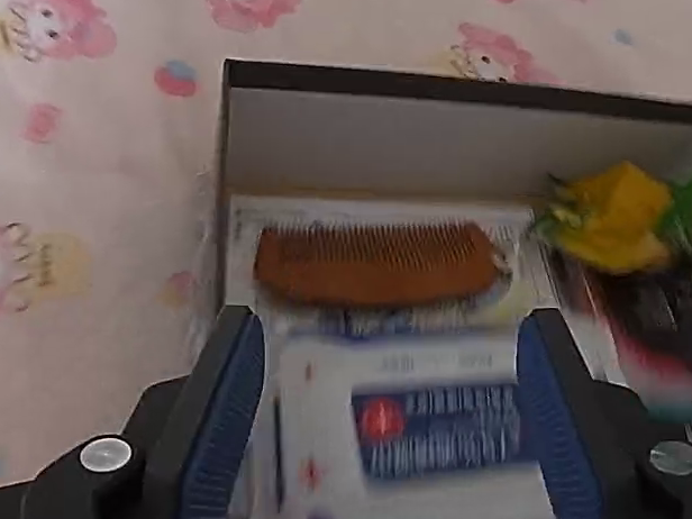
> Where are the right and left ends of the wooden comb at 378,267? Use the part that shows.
502,261 and 254,271
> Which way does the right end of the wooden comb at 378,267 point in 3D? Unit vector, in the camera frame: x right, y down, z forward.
(0.97, -0.03, 0.23)
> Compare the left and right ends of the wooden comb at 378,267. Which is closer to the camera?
left
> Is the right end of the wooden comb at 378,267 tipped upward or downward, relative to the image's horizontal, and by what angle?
up by 2°
